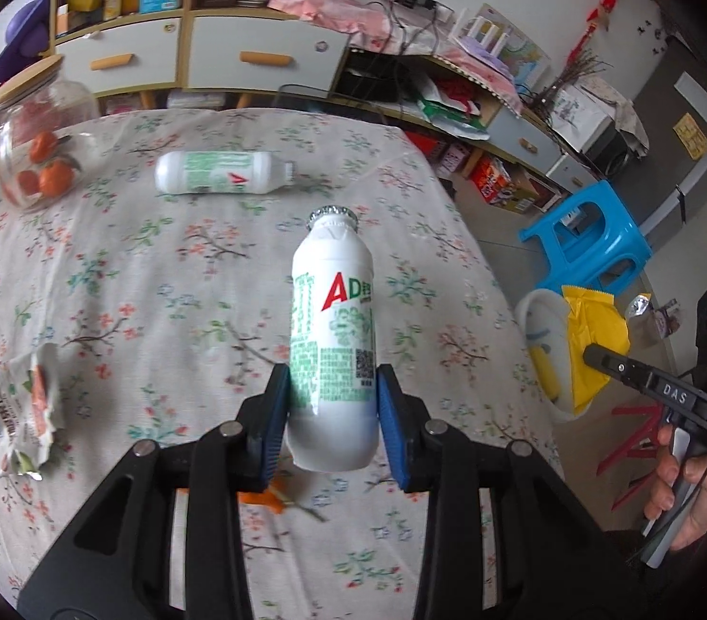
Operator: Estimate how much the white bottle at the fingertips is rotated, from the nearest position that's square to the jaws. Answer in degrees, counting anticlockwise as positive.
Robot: 1
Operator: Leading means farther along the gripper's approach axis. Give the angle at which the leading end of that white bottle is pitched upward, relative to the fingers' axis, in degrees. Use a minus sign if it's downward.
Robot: 53
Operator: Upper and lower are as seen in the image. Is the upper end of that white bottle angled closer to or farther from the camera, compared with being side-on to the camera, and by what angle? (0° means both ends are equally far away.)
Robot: Farther by 17°.
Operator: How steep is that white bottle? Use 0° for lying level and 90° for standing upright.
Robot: 6°.
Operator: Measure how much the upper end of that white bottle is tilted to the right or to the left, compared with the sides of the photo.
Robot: Left by 1°.
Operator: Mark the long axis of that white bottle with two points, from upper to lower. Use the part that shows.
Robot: x=329, y=206 and x=333, y=471
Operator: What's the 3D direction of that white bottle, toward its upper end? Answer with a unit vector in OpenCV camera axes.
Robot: [-0.04, -0.94, 0.34]
